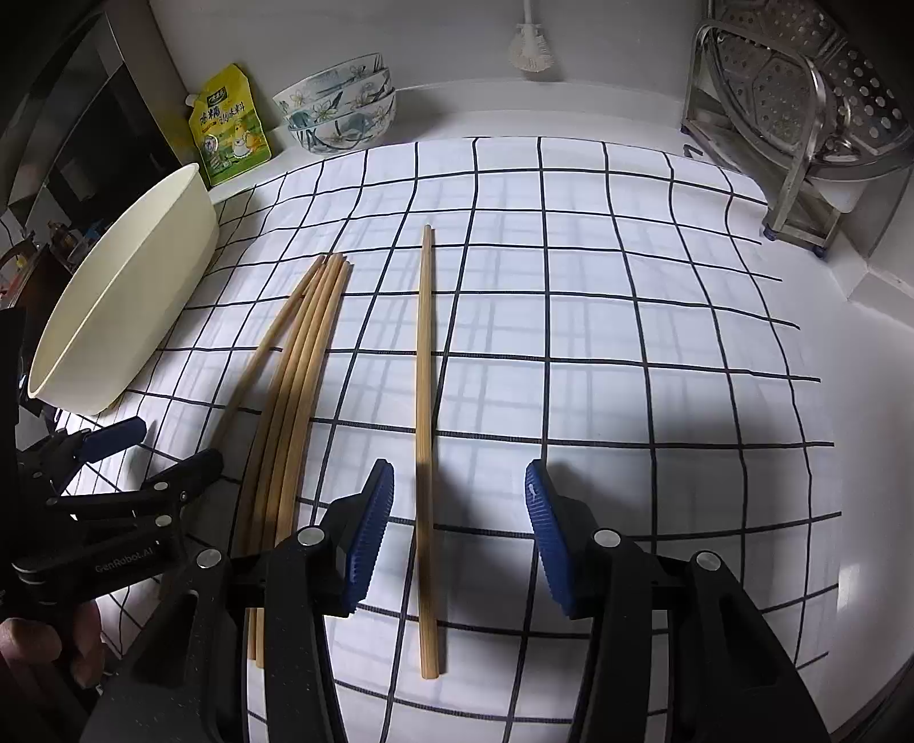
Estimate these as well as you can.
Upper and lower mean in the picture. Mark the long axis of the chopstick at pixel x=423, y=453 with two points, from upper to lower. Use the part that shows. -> x=428, y=224 and x=429, y=678
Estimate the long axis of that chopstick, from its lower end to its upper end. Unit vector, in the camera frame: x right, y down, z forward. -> x=-0.03, y=-0.86, z=0.50
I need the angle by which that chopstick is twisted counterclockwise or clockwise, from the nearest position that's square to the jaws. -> Counterclockwise by 3°
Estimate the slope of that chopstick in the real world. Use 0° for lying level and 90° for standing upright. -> 0°
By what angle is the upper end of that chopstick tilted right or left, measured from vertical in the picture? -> 0°
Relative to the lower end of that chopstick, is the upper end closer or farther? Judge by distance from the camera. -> Farther
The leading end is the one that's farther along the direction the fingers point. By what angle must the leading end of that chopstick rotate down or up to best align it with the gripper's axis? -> Turn it down by 48°
